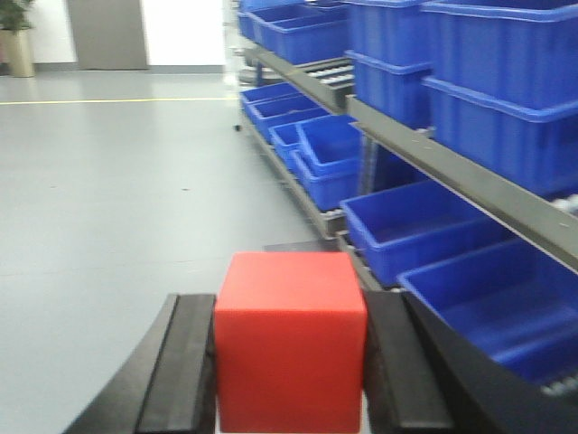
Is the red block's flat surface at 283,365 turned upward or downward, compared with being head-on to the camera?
Downward.
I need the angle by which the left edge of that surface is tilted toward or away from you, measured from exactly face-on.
0 degrees.
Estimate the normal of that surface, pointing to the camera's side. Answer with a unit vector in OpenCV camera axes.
(0.02, 0.32, -0.95)
